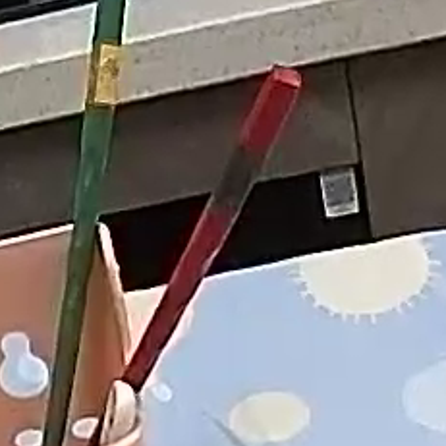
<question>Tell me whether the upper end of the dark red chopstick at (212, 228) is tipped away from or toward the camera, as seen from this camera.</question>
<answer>Toward the camera</answer>
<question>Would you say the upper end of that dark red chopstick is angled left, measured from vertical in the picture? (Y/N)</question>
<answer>N</answer>
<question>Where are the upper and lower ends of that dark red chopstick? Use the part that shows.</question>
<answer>(291, 67) and (127, 387)</answer>
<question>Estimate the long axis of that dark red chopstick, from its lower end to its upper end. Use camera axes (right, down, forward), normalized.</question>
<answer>x=0.39, y=-0.74, z=-0.54</answer>
